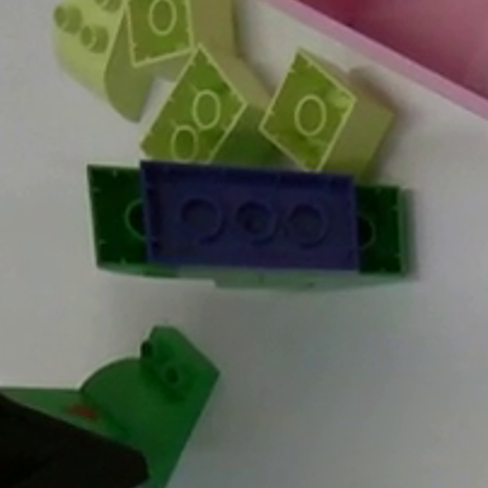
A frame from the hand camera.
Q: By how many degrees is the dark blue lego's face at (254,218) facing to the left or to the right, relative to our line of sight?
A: left by 3 degrees
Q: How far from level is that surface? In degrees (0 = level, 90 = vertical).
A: 43 degrees
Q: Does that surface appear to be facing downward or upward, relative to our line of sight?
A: up
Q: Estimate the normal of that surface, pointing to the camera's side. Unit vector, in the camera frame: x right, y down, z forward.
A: (-0.07, -0.17, -0.98)
